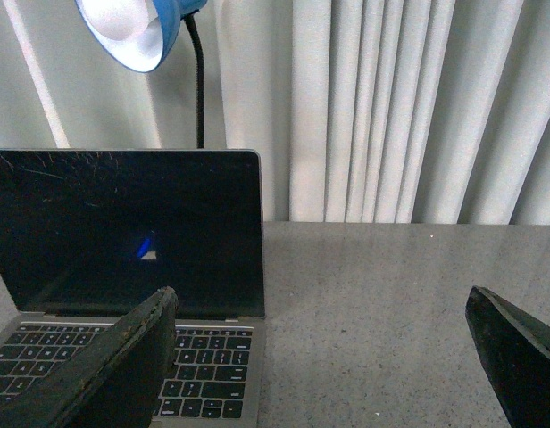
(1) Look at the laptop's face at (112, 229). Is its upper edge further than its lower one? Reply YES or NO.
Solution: NO
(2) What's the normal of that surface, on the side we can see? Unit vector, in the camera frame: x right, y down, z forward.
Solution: x=-0.06, y=0.49, z=-0.87
